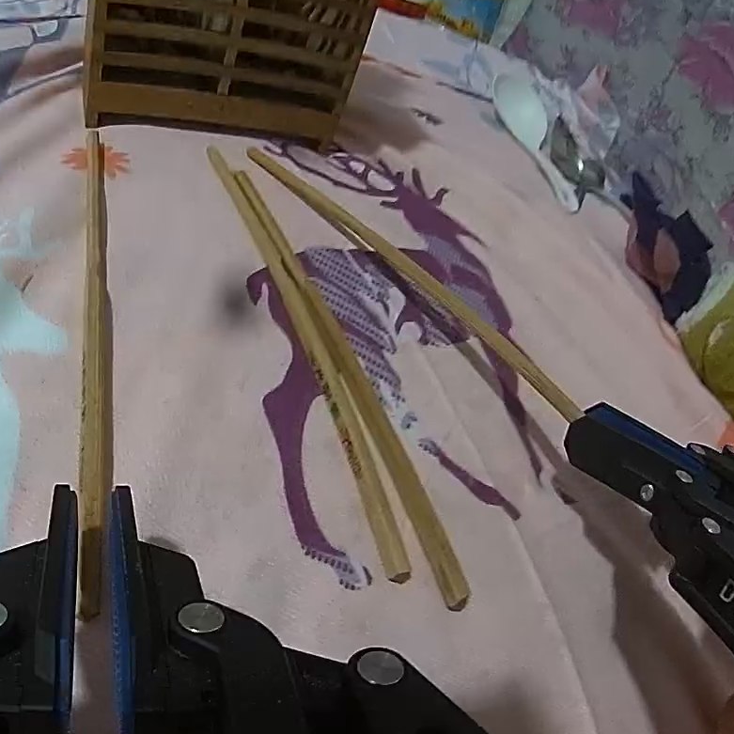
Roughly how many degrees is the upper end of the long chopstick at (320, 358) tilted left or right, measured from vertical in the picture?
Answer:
Left by 23 degrees.
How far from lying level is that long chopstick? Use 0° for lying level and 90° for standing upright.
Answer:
1 degree.
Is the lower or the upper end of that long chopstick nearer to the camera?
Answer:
The lower end.
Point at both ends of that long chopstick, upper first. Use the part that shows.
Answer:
(216, 144) and (401, 581)
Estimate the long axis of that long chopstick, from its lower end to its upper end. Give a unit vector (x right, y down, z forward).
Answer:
(-0.38, -0.79, 0.48)
